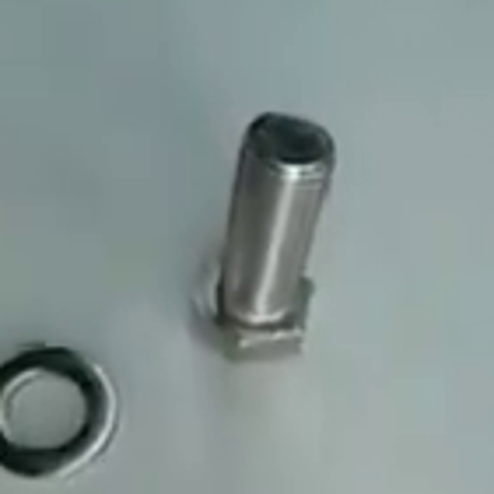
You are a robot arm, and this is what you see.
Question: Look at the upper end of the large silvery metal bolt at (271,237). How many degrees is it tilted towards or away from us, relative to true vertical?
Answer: Away by 2 degrees

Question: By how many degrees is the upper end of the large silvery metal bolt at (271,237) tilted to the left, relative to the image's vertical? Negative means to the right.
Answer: -10

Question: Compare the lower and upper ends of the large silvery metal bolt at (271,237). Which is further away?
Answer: Lower

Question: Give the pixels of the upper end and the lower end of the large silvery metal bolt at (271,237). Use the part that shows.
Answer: (292,116) and (249,358)

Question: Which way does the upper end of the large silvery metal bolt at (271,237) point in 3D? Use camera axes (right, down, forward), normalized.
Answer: [0.09, -0.67, -0.73]

